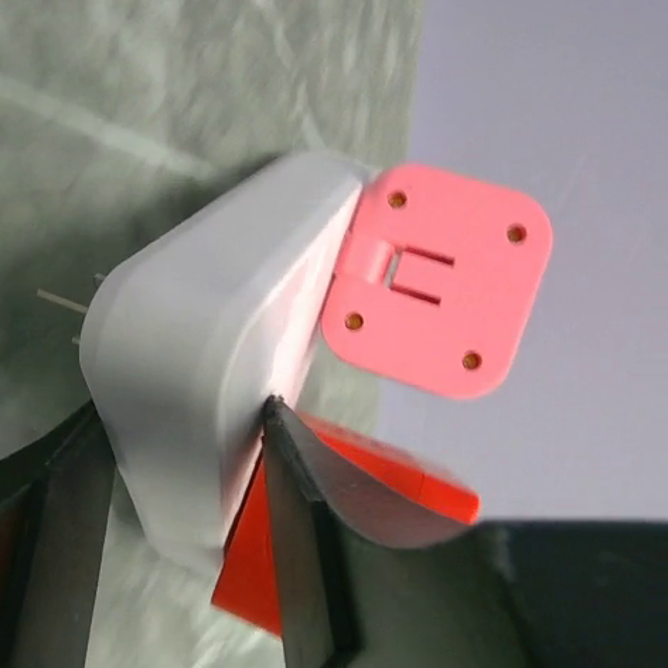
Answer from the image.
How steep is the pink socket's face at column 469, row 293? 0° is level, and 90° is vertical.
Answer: 69°
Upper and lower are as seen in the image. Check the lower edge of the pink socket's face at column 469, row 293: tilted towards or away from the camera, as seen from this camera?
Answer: towards
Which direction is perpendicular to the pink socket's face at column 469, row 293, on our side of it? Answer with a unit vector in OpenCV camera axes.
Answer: (-0.09, -0.13, -0.99)
